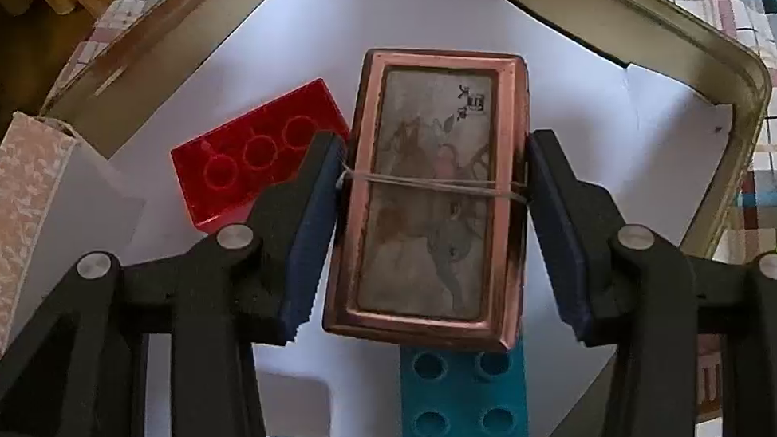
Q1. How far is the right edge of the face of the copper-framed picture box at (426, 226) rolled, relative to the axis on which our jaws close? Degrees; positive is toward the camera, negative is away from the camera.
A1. 5

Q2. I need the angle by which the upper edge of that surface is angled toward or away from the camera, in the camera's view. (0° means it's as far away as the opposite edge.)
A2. away by 7 degrees

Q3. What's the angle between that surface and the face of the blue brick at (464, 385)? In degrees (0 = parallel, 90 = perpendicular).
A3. 7 degrees

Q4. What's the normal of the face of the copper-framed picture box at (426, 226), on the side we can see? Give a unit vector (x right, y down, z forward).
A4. x=-0.15, y=-0.13, z=-0.98

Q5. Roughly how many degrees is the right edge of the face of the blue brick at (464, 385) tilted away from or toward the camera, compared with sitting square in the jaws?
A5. toward by 2 degrees

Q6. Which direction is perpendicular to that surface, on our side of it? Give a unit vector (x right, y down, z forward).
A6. x=-0.11, y=-0.24, z=-0.96

